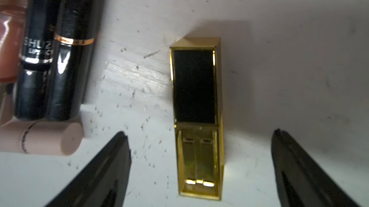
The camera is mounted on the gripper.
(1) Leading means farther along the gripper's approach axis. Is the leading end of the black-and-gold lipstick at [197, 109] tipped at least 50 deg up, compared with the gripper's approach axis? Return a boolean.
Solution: True
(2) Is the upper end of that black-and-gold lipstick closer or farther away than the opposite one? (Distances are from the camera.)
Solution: Closer
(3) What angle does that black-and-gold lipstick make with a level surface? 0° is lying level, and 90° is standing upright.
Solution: 2 deg
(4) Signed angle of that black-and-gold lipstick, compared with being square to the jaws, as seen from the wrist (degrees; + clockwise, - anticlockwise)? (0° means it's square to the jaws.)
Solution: -4
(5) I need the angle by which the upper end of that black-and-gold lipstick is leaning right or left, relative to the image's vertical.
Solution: 4 deg left
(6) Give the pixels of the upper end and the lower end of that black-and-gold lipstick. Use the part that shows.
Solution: [192, 37] and [204, 200]
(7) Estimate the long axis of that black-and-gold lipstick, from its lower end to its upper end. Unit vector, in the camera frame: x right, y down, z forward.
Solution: x=-0.09, y=-0.88, z=-0.47
